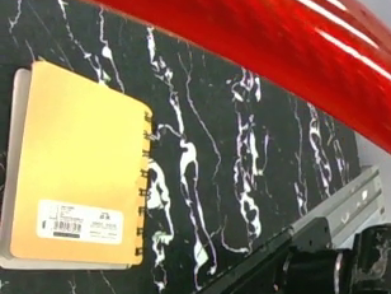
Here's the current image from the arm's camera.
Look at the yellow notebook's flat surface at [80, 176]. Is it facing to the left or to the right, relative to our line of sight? right
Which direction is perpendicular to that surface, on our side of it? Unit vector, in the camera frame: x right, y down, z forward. x=0.76, y=-0.10, z=-0.64
